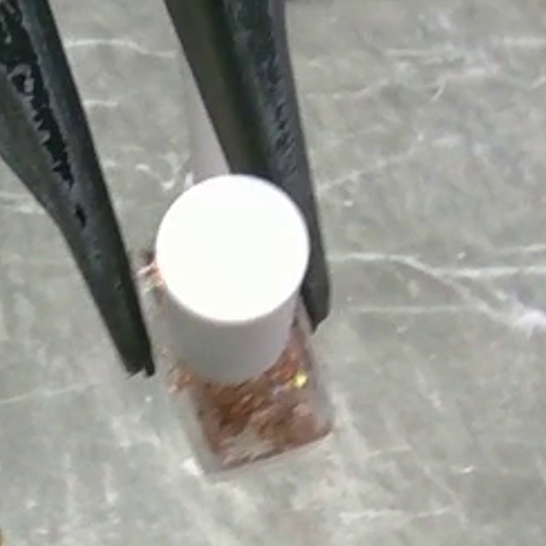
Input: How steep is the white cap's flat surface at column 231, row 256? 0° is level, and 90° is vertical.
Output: 16°
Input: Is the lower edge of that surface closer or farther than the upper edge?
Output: closer
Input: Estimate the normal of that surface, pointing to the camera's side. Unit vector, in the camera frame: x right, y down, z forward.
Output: (0.02, -0.33, -0.94)
